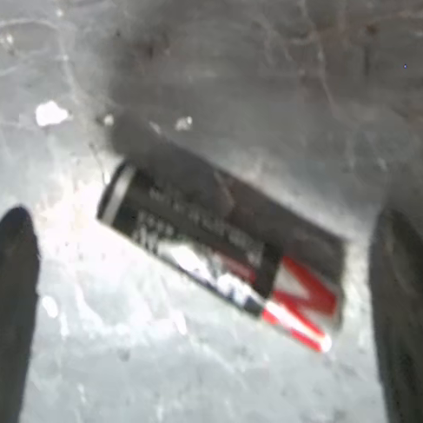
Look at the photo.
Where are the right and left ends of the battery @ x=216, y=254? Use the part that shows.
x=338, y=327 and x=106, y=188
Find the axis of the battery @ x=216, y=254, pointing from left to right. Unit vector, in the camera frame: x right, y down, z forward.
[0.89, 0.43, -0.15]
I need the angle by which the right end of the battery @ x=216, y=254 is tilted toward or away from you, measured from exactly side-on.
toward by 7°
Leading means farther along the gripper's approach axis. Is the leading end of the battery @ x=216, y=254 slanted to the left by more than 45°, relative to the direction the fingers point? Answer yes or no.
yes
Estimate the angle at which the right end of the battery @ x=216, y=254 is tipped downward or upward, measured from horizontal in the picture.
down by 31°
